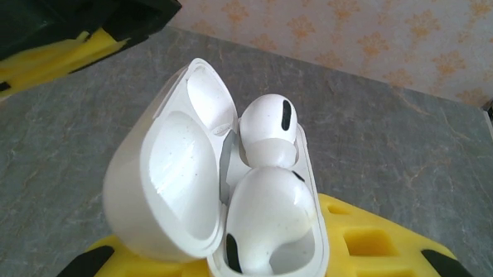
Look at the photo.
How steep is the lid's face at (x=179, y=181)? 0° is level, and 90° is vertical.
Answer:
51°
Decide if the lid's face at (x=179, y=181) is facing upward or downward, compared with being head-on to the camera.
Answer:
up
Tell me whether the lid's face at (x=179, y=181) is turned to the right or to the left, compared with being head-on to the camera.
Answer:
right
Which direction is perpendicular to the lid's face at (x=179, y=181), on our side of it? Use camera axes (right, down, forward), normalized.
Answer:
[0.82, -0.37, -0.44]
